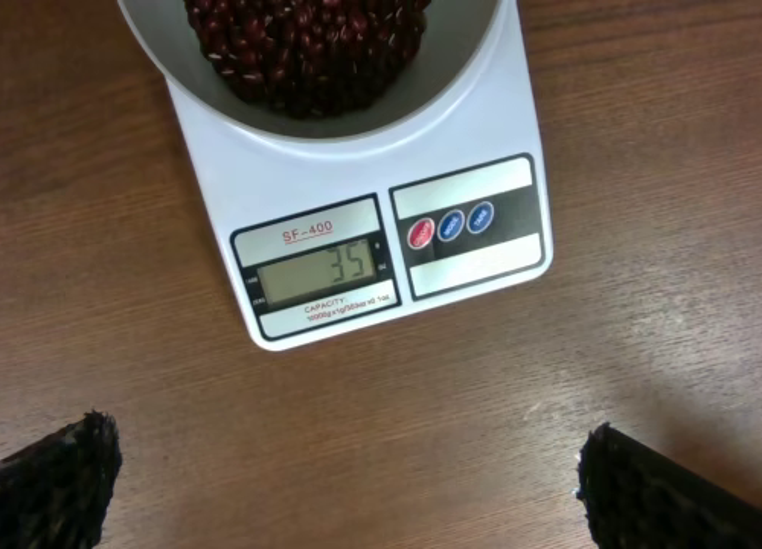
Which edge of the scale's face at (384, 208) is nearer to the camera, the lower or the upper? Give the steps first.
Normal (right, down, forward): (0.17, 0.27, -0.95)
Result: upper
